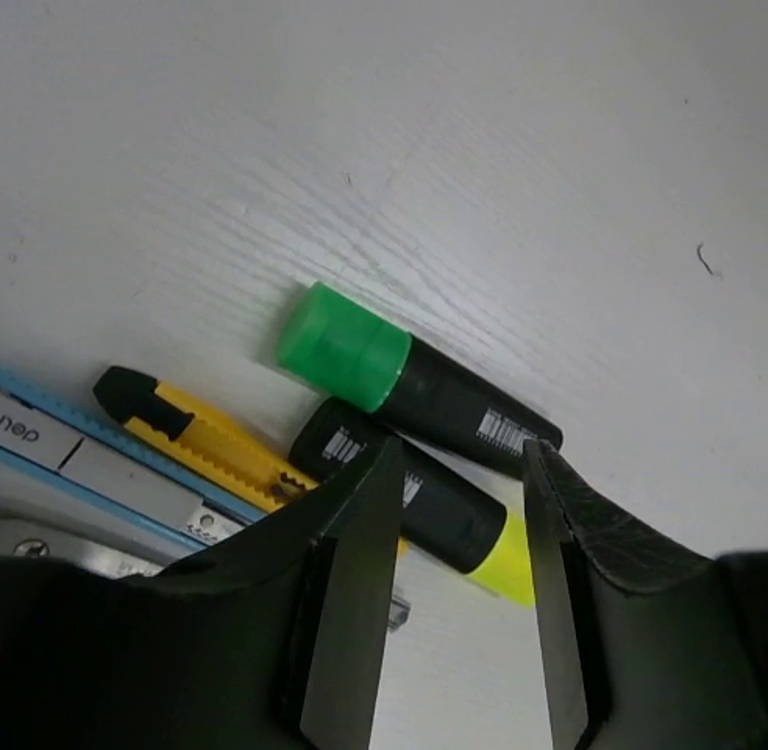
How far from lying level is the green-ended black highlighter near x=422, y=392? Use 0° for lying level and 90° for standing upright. 2 degrees.
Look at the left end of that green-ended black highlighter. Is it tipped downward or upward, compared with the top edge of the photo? Up.
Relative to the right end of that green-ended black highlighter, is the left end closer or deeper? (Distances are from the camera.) Closer.
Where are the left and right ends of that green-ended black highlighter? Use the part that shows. x=287, y=322 and x=553, y=460
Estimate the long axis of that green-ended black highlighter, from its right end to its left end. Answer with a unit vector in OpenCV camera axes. x=-0.80, y=-0.42, z=-0.43
